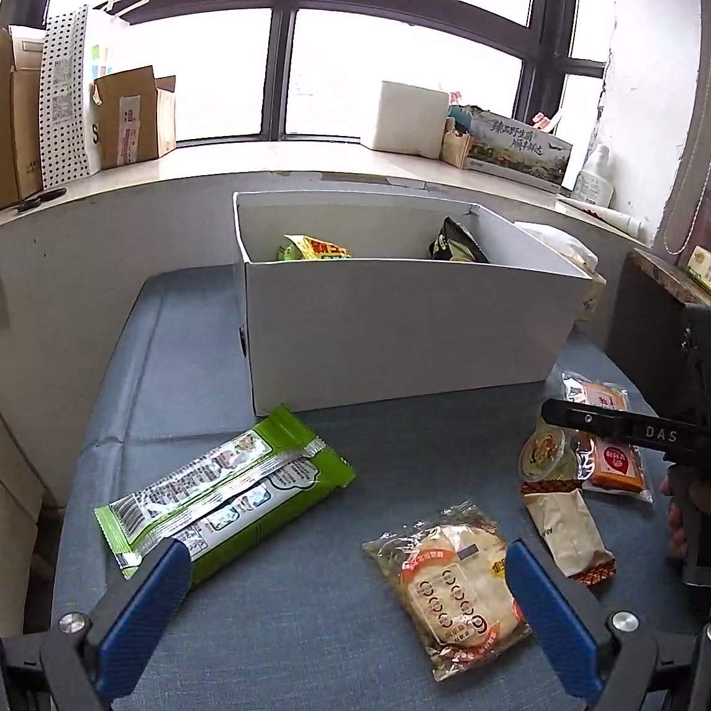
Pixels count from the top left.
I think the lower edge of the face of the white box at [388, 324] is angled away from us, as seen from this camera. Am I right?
yes
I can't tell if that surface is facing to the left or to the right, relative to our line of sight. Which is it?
right
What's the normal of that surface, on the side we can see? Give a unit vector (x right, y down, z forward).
[0.30, 0.59, -0.75]
